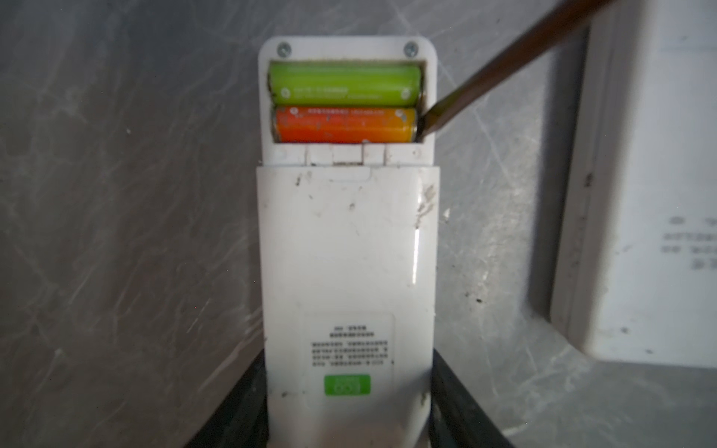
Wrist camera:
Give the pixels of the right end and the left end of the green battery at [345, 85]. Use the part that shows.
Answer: [421, 85] and [269, 85]
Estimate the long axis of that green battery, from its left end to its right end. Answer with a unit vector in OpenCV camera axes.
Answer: (1.00, 0.00, 0.04)
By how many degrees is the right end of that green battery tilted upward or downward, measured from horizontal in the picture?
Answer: 0°
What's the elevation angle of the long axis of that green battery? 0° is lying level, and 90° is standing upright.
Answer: 6°
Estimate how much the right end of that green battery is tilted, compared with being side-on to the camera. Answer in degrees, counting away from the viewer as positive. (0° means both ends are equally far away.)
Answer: 0
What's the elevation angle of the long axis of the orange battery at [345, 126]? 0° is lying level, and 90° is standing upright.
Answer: 5°
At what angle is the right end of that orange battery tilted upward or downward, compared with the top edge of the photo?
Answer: Down by 1°
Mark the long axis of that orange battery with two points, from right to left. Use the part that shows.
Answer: [416, 127] and [273, 125]
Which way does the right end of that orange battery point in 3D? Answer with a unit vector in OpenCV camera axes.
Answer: (1.00, 0.01, 0.03)
